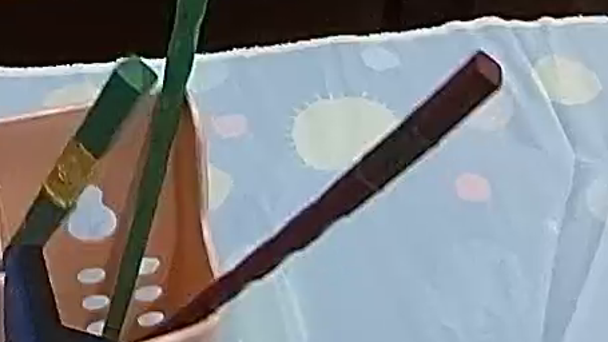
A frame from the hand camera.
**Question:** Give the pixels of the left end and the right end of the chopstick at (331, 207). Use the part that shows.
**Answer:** (154, 339) and (496, 62)

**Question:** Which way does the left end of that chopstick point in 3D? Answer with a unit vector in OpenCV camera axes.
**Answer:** [-0.56, 0.49, 0.67]

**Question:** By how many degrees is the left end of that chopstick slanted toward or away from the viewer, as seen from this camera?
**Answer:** Away by 46°

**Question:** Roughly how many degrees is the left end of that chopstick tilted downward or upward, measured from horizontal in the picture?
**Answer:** Down by 39°

